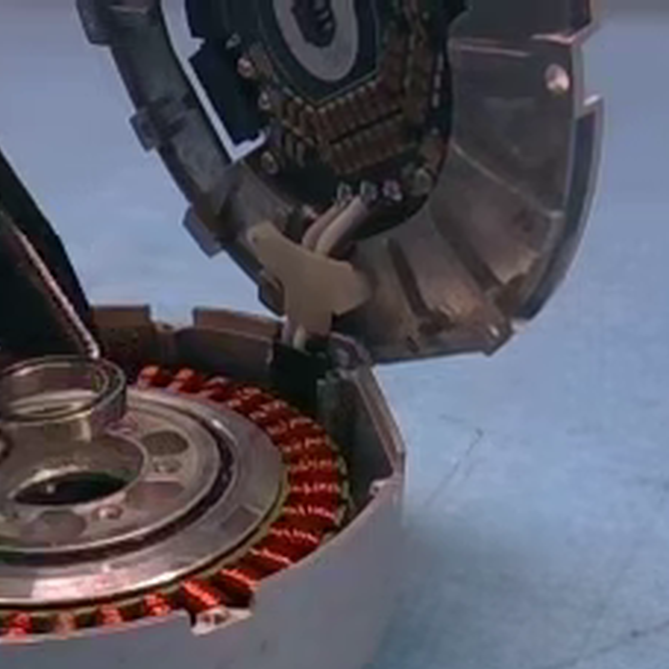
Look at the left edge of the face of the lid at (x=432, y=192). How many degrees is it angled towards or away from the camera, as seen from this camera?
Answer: 44 degrees away
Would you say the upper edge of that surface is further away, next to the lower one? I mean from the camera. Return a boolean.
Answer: False
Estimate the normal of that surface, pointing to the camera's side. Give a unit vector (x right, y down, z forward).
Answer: (-0.71, 0.36, -0.60)
